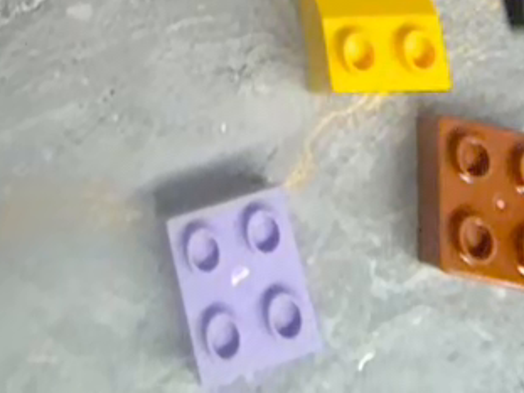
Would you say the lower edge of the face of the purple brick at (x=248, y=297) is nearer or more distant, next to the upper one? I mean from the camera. More distant
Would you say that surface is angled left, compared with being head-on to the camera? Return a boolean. False
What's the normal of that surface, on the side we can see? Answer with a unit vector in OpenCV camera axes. [0.17, 0.25, -0.95]
